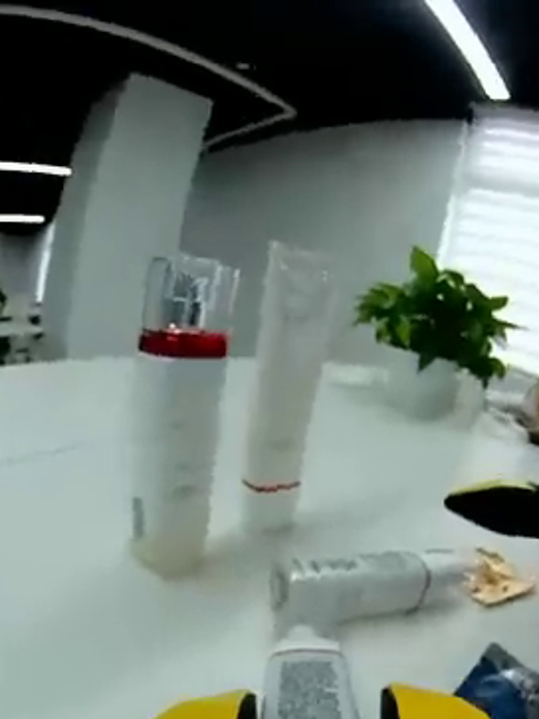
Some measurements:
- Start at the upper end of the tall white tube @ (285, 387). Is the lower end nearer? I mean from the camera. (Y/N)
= N
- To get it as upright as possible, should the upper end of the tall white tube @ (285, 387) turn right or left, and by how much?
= turn it right by 1°
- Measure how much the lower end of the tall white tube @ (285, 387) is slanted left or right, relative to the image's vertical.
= left by 8°
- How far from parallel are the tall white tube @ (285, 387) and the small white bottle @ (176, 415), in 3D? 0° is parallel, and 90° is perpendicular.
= 2°
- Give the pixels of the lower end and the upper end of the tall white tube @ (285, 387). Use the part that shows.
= (266, 530) and (307, 246)
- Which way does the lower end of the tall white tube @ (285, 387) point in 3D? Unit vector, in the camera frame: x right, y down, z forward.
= (-0.13, 0.99, 0.08)
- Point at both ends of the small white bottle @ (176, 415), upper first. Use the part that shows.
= (199, 257) and (168, 575)
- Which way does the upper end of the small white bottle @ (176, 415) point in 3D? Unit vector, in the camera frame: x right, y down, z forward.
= (0.16, -0.99, -0.06)
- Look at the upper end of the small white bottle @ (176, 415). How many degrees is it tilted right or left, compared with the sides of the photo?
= right by 6°
